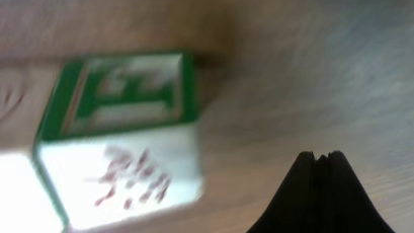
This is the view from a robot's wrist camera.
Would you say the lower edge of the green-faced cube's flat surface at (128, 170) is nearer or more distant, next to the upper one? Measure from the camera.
more distant

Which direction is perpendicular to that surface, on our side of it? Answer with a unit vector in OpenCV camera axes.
(0.10, 0.67, -0.74)

